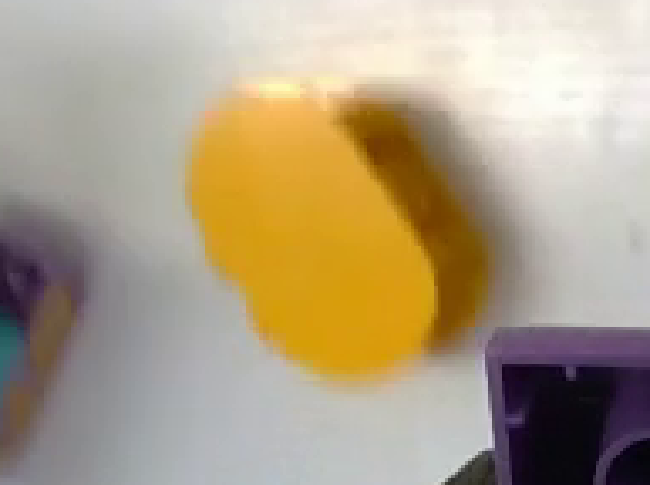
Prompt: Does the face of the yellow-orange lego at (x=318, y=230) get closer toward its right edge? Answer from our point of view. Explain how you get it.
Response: Normal (right, down, forward): (-0.46, 0.14, -0.88)
Result: Yes

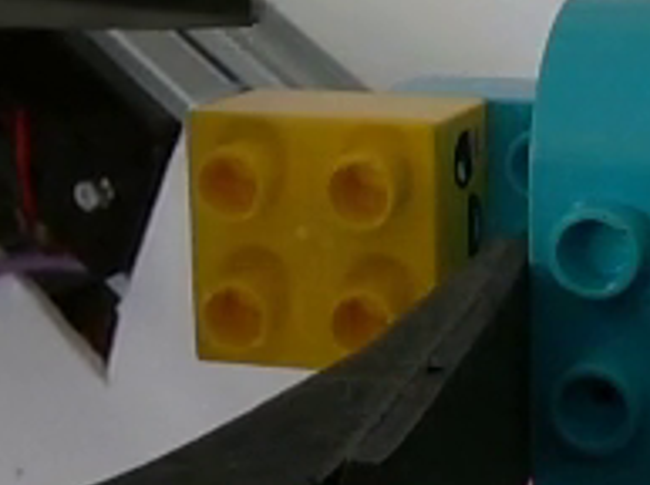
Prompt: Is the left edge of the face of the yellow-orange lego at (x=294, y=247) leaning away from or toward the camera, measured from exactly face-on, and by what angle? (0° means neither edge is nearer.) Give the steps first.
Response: Normal (right, down, forward): (-0.38, 0.18, -0.91)
Result: Away from the camera by 24°

